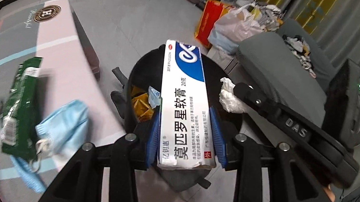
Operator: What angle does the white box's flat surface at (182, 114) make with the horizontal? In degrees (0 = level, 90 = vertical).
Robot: 10°.
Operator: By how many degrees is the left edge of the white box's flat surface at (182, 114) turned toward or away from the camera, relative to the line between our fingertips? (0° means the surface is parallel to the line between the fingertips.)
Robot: 12° toward.
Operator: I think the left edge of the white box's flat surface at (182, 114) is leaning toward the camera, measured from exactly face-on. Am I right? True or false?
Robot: True.
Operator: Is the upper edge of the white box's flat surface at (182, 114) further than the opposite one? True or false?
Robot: True.
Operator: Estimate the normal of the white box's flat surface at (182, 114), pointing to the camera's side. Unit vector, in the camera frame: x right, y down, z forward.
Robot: [0.20, -0.48, -0.86]
